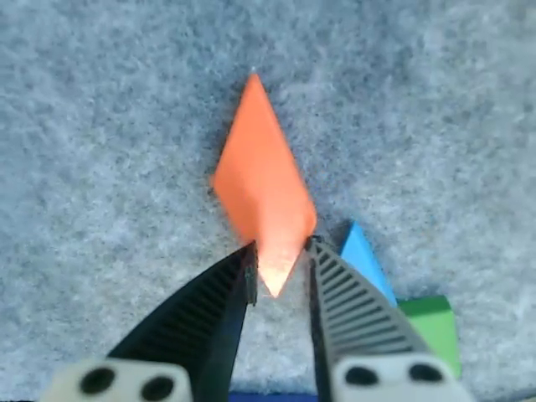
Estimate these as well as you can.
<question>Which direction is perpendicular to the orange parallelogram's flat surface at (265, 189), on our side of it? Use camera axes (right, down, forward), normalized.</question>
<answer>x=-0.09, y=0.45, z=-0.89</answer>
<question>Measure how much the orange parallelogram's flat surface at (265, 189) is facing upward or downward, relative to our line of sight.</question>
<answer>Down by 25°.</answer>
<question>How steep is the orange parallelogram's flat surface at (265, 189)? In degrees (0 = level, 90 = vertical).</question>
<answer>1°.</answer>
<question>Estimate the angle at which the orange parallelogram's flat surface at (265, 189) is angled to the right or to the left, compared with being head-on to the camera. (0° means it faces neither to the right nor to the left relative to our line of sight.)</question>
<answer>Left by 6°.</answer>
